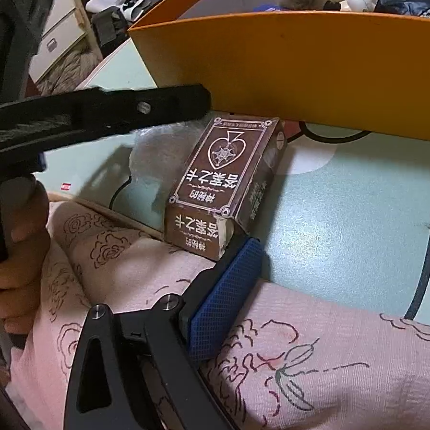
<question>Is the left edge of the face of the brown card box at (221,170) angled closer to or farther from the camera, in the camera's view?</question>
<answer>farther</answer>
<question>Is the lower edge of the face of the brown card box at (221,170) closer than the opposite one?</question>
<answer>yes</answer>
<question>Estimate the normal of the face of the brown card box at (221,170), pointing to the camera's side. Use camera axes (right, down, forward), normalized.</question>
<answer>[-0.45, -0.46, -0.76]</answer>
